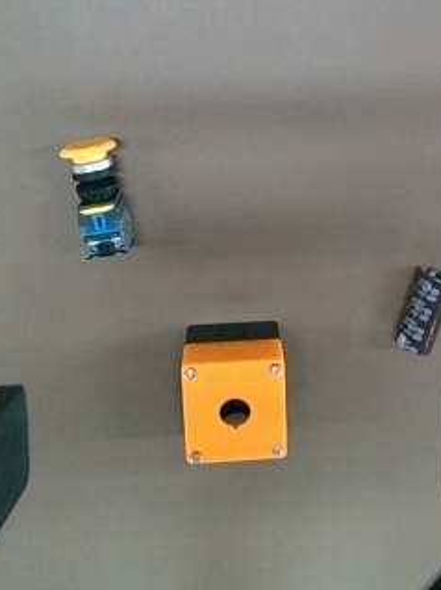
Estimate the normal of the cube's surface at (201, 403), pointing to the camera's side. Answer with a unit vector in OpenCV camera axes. (-0.03, 0.37, -0.93)
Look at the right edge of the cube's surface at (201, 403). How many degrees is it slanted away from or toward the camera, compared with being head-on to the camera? toward the camera by 3°
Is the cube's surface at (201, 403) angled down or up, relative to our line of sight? down
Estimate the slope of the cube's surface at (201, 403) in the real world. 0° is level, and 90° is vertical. 2°
